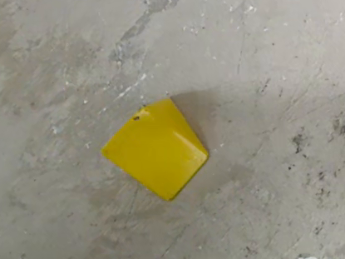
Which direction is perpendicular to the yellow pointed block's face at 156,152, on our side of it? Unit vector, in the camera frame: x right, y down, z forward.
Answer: x=-0.29, y=0.17, z=-0.94
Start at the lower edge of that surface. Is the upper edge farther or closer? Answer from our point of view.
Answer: closer
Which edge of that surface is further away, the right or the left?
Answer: the left edge
